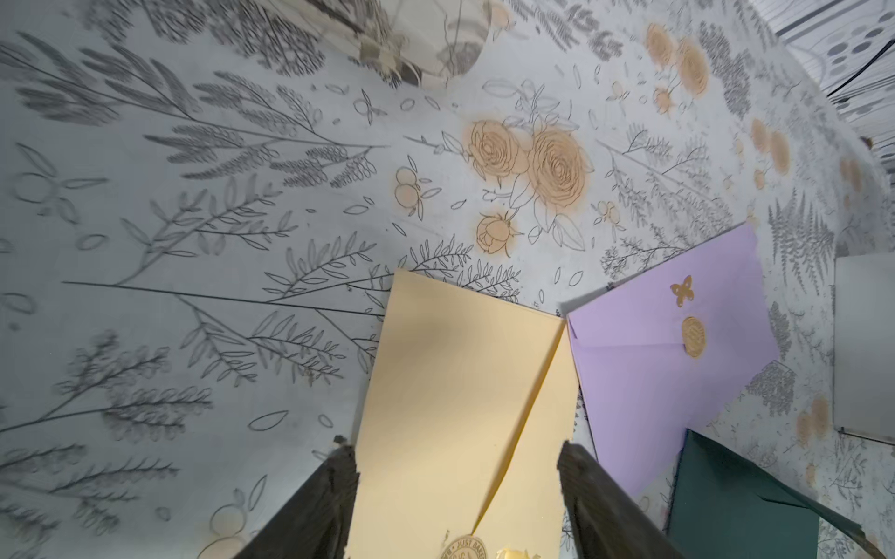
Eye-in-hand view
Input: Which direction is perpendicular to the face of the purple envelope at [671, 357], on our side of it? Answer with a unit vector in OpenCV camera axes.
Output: (0.43, -0.06, -0.90)
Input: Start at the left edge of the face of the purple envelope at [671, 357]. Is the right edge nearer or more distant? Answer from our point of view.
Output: more distant
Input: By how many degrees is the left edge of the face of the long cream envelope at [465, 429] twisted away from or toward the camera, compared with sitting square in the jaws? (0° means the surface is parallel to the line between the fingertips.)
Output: 26° toward the camera
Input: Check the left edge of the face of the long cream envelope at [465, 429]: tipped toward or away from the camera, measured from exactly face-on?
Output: toward the camera
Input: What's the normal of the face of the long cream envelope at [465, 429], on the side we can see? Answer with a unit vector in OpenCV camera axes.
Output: (0.42, -0.07, -0.90)
